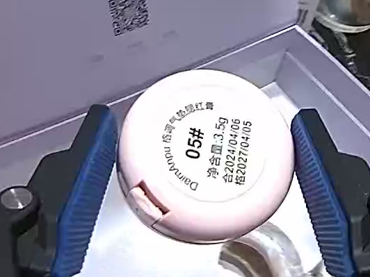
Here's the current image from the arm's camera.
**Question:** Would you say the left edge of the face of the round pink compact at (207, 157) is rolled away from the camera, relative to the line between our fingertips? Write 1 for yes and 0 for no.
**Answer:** 0

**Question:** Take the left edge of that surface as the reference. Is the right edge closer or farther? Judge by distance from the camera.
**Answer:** Farther.

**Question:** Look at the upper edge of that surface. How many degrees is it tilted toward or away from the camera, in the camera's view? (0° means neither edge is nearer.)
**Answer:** 16° away.

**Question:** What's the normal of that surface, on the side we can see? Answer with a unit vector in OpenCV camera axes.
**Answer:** (0.14, -0.32, -0.94)

